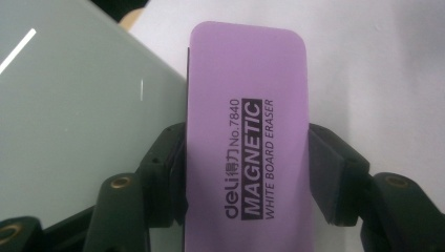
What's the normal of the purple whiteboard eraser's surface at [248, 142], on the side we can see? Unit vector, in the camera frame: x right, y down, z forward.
x=0.14, y=-0.11, z=-0.98

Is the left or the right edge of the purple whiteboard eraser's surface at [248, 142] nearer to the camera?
Left.

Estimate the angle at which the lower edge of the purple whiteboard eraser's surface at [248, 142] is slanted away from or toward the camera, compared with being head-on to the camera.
2° toward.

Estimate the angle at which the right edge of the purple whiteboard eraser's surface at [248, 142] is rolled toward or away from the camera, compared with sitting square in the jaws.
8° away.

